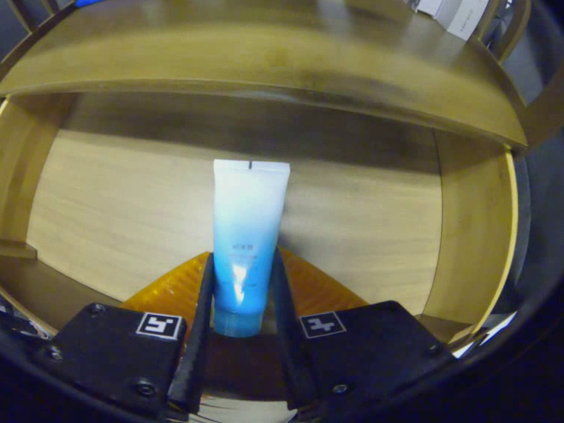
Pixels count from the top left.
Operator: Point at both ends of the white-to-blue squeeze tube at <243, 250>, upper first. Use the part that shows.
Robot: <248, 160> and <238, 337>
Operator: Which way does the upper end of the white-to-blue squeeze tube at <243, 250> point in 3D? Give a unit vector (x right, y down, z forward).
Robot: [0.05, -0.99, -0.14]
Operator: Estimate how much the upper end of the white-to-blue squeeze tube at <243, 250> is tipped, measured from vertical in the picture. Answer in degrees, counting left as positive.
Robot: -3
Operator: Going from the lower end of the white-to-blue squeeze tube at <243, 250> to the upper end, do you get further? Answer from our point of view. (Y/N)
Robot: N
